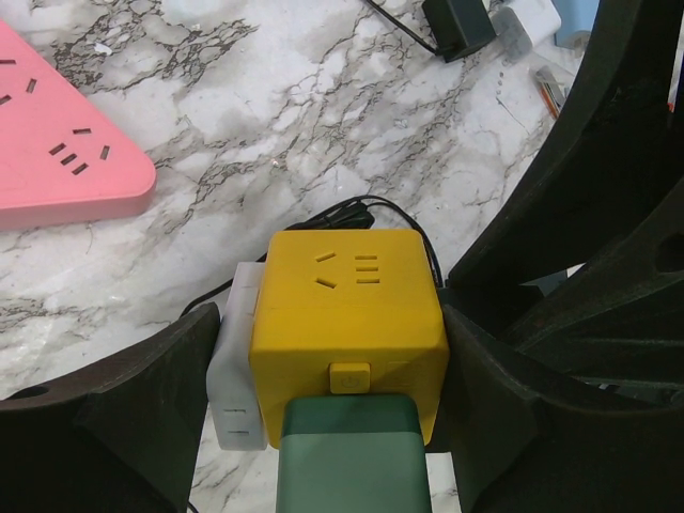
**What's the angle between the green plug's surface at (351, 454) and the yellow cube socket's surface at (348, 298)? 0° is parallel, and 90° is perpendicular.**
4 deg

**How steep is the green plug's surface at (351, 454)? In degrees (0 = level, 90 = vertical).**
49 deg

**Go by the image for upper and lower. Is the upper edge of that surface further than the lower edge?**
yes

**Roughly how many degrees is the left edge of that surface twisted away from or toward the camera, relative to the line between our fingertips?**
1 deg away

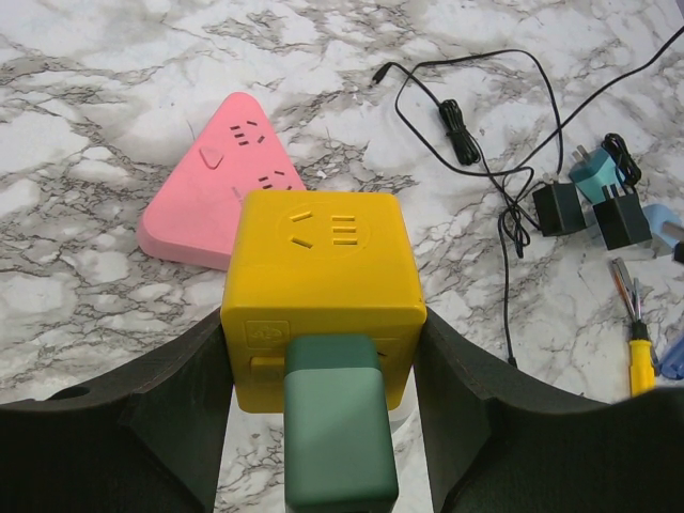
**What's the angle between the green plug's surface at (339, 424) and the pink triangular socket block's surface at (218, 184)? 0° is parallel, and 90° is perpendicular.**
34 deg

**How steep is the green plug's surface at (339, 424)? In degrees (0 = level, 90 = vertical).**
34 deg

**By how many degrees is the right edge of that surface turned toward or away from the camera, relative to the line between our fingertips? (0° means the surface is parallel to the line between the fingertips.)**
5 deg away

